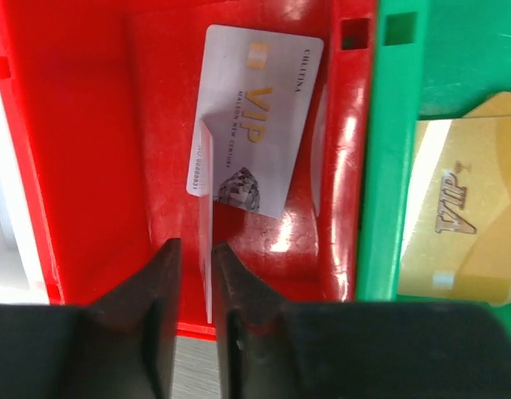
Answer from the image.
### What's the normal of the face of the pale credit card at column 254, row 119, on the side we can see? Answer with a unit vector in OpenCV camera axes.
(-0.17, 0.32, -0.93)

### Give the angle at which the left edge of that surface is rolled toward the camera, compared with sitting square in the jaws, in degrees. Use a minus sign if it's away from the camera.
-18

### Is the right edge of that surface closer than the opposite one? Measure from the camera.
Yes

